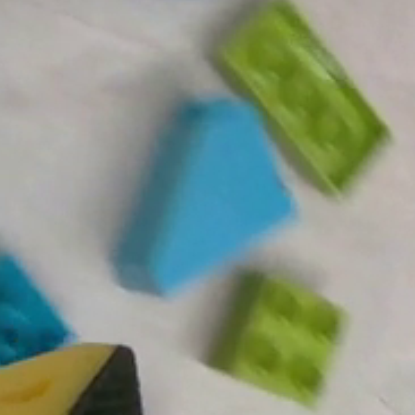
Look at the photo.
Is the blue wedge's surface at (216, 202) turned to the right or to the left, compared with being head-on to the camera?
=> To the right
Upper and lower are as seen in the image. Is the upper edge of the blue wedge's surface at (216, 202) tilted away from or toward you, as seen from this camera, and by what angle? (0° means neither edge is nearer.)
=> 0 degrees
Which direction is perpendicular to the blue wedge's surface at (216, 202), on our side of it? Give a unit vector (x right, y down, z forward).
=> x=0.43, y=0.00, z=-0.90
